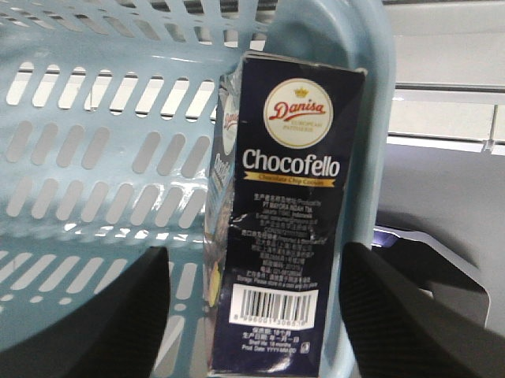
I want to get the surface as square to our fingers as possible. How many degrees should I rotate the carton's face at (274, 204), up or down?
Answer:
turn it 14 degrees down
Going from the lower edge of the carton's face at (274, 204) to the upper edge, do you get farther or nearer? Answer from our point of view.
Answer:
nearer
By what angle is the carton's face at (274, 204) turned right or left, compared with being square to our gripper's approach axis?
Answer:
5 degrees right
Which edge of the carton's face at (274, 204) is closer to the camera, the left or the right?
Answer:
left
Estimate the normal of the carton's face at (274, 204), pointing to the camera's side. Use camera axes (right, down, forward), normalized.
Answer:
x=0.09, y=0.16, z=-0.98
